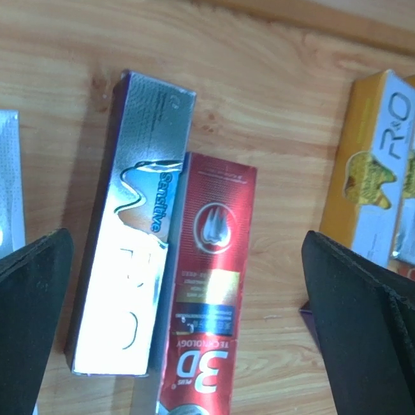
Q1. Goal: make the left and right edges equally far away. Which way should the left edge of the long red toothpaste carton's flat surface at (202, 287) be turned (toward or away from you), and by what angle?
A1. turn it 29° away from me

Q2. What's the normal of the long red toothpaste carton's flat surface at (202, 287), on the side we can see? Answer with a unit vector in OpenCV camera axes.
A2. [0.50, -0.02, -0.87]

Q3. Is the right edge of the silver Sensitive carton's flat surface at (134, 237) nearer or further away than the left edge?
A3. further away

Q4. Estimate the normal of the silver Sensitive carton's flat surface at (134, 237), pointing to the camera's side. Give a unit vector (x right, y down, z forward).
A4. [0.49, -0.03, -0.87]

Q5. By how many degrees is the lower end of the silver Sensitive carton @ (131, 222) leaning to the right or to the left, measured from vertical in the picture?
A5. 12° to the left

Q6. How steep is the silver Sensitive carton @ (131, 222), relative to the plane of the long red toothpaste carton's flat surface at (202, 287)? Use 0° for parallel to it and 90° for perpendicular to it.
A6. 0°

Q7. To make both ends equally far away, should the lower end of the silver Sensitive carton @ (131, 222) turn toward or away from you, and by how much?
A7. turn it 4° away from me

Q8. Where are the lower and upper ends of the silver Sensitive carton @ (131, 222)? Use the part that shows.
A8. (100, 376) and (161, 77)

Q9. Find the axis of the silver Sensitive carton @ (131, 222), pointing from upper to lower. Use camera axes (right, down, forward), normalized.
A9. [-0.17, 0.98, -0.13]

